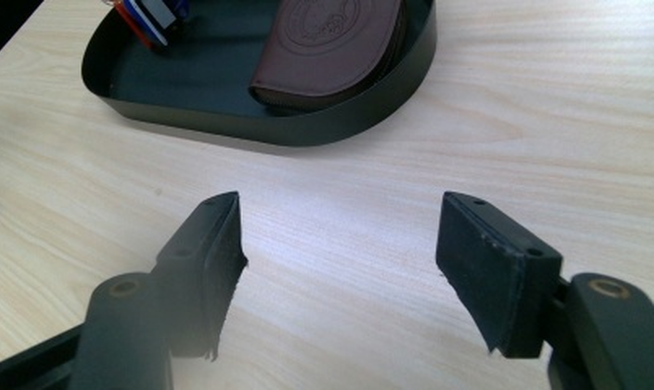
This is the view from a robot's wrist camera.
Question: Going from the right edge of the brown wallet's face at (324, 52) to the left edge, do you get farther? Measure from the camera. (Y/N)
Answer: Y

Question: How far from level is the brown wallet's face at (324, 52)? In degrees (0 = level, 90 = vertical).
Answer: 8 degrees

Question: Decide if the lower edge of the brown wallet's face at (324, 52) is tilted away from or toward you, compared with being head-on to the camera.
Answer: Toward me

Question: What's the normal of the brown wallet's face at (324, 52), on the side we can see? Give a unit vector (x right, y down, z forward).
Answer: (-0.32, -0.30, -0.90)

